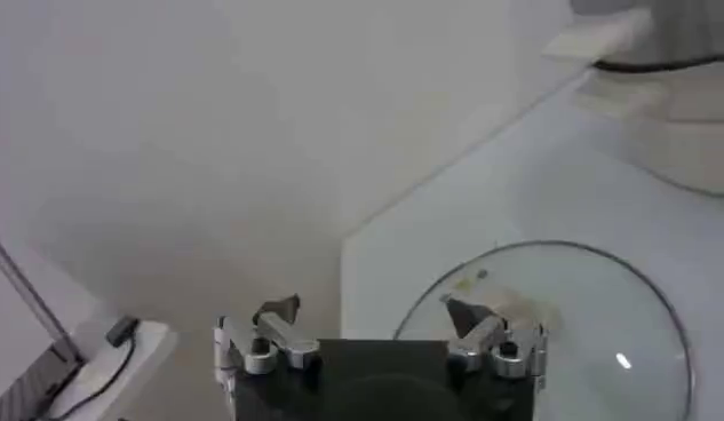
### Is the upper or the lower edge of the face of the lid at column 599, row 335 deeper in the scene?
upper

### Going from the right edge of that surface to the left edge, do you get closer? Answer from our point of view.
no

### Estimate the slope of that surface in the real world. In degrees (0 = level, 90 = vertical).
1°

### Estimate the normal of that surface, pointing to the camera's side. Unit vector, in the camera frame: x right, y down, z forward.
(-0.61, -0.69, -0.40)

